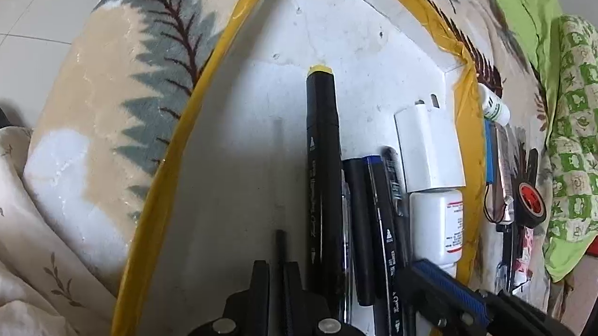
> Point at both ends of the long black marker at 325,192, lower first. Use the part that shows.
324,318 and 319,65
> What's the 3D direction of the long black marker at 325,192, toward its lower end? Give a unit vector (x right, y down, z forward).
(0.01, 0.97, -0.23)
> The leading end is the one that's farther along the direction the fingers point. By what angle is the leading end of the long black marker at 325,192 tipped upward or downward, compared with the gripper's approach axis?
Up by 66 degrees
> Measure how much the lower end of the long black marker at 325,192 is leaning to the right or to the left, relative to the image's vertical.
Right by 1 degree
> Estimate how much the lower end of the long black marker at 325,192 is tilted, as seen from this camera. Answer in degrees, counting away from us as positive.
-10
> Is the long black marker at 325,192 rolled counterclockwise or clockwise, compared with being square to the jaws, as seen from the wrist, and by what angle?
0 degrees
